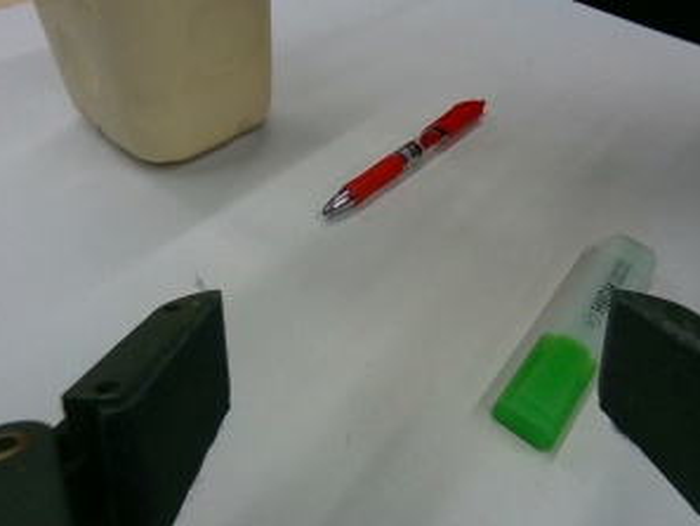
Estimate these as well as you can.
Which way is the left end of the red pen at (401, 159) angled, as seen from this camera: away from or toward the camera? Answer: Toward the camera
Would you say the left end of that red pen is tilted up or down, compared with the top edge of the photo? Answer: Down
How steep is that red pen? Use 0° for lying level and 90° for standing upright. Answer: 1 degree
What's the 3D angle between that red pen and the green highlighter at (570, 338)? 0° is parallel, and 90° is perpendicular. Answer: 5 degrees
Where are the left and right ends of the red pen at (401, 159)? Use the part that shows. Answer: (325, 215) and (482, 100)
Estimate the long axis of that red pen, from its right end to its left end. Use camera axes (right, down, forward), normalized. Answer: (-0.63, 0.54, -0.56)
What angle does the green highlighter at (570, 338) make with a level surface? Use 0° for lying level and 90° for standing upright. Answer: 2 degrees
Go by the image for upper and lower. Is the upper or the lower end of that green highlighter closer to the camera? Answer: The lower end
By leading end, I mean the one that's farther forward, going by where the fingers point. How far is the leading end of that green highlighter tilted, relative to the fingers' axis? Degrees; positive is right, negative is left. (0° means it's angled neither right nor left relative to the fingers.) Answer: 35
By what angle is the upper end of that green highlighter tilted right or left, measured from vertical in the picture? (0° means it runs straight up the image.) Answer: Right by 25 degrees
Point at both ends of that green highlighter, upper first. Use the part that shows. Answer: (620, 233) and (522, 439)
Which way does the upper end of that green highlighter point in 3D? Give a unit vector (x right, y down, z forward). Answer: (0.57, -0.54, 0.62)
